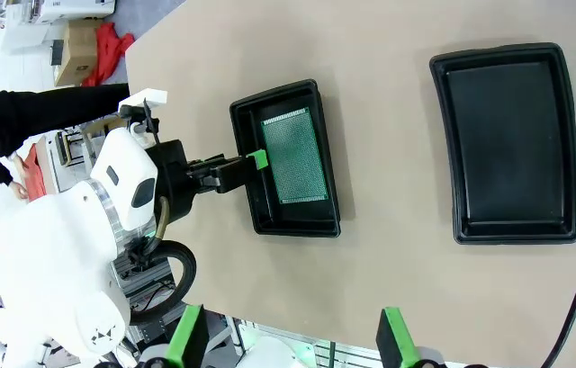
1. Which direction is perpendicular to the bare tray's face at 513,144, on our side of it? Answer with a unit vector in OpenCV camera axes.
(-0.56, 0.21, -0.80)
